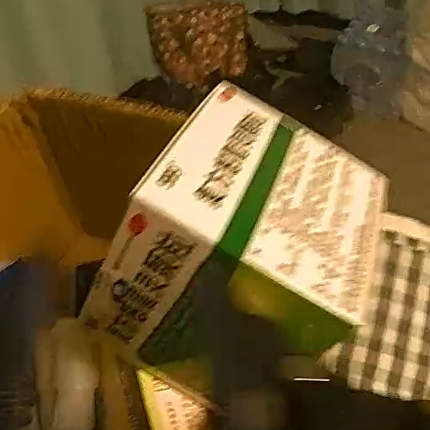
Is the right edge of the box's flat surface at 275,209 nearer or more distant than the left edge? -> more distant
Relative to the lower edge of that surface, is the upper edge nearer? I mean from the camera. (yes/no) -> no
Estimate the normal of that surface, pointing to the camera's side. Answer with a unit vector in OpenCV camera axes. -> (0.38, -0.56, -0.73)
